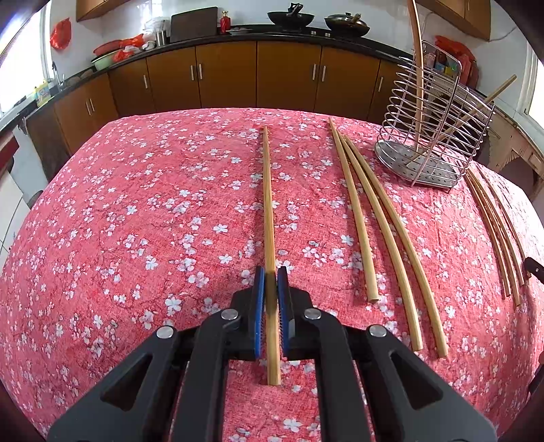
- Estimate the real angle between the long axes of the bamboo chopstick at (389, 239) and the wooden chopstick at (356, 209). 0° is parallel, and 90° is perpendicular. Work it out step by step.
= Ends: upper (339, 134); lower (418, 350)
Axis, lower to upper (right, down, forward): (-0.02, -0.78, 0.63)
Other ends: upper (328, 118); lower (373, 302)
Other axis, lower to upper: (0.09, -0.77, 0.64)
Result: 6 degrees
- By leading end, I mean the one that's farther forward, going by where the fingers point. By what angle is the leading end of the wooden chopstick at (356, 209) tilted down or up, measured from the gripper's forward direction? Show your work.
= Ends: upper (328, 118); lower (373, 302)
Axis, lower to upper (right, down, forward): (0.09, -0.77, 0.64)
Fingers: (-0.01, -0.26, 0.96)
Result: 35 degrees up
